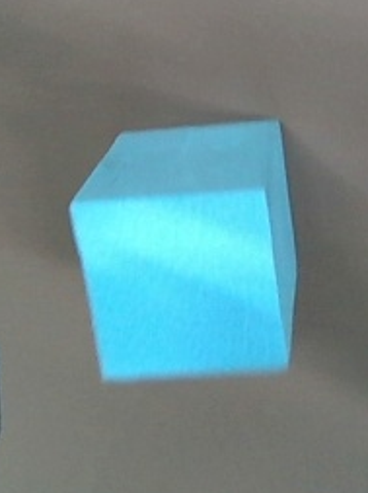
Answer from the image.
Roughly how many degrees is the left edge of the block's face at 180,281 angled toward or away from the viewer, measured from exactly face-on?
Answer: 10 deg away
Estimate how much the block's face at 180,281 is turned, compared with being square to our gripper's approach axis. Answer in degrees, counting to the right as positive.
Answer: -3
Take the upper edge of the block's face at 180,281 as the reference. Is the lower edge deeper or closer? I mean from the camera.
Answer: deeper
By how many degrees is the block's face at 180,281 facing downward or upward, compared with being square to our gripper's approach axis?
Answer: 8 deg down
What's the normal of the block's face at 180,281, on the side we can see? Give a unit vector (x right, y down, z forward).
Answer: (-0.15, 0.45, -0.88)
